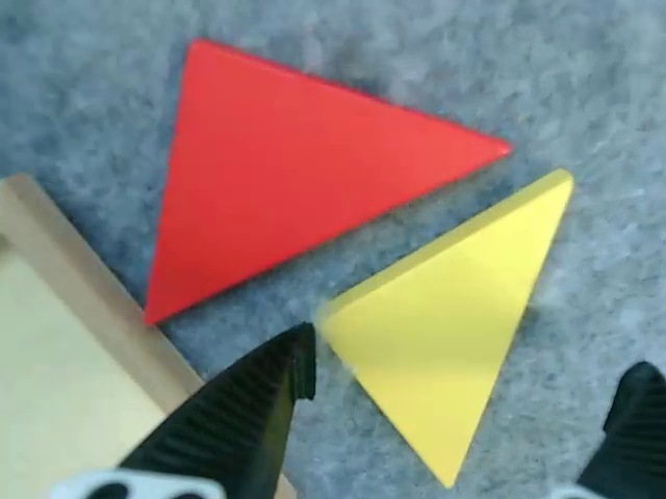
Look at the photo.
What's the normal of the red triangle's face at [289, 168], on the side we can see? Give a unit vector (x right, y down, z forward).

x=-0.04, y=0.39, z=-0.92

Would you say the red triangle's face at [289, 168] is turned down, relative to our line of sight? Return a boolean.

true

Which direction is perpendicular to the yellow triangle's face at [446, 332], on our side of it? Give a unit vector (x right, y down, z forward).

x=-0.04, y=0.40, z=-0.92

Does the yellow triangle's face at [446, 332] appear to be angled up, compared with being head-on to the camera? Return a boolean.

false

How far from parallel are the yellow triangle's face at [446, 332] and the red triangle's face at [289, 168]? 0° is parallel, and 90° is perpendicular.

0 degrees

